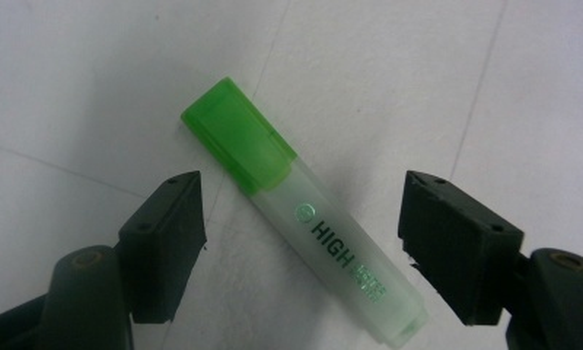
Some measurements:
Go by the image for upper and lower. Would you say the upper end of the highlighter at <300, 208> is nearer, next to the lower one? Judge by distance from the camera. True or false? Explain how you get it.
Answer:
Ends: upper <200, 97>; lower <414, 334>
Axis, lower to upper (right, down, forward): [-0.66, -0.74, -0.10]
Result: True.
